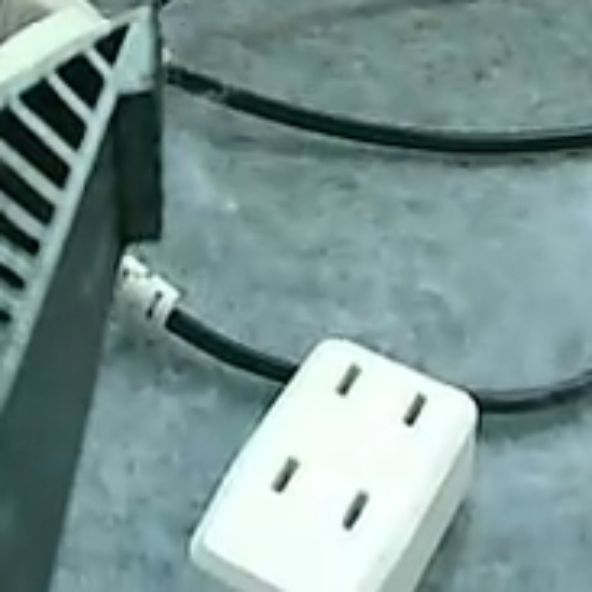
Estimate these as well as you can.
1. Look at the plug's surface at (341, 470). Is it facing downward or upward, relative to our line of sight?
Up
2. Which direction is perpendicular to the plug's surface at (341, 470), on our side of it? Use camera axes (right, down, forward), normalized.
x=0.07, y=-0.69, z=-0.72
